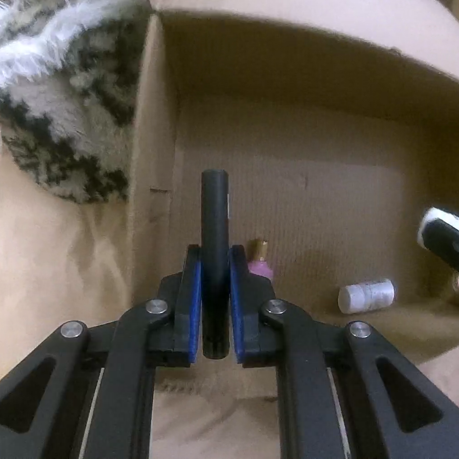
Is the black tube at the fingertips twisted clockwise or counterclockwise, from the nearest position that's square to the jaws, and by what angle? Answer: 0 degrees
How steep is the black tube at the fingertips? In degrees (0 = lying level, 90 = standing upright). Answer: 13 degrees
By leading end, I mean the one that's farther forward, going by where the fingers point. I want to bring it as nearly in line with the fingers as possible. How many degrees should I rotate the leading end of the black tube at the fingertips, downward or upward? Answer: Turn it 65 degrees downward
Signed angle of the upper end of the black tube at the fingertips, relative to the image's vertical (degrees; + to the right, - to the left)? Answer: 0
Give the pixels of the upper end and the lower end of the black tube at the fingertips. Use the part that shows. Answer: column 215, row 170 and column 214, row 358
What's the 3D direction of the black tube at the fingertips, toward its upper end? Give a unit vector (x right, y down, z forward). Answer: (0.00, -1.00, -0.02)
